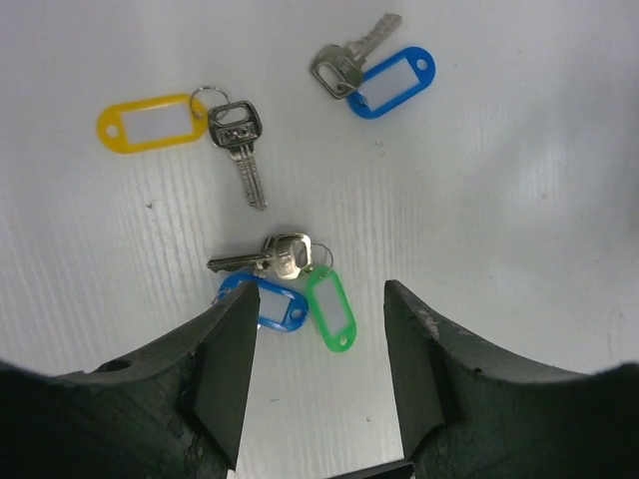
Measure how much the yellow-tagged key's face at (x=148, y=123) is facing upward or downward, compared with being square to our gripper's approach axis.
41 degrees upward

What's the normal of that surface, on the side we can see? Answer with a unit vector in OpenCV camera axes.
(0.17, 0.17, -0.97)

